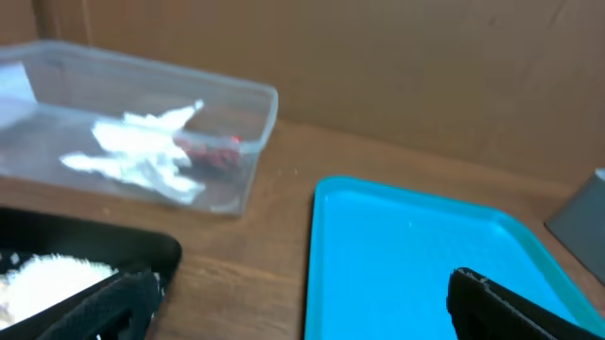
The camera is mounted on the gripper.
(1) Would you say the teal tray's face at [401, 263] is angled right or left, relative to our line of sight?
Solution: Right.
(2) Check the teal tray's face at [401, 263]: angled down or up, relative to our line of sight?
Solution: Up.
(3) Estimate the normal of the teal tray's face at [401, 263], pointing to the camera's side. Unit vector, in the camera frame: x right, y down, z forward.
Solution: (0.20, -0.83, -0.53)
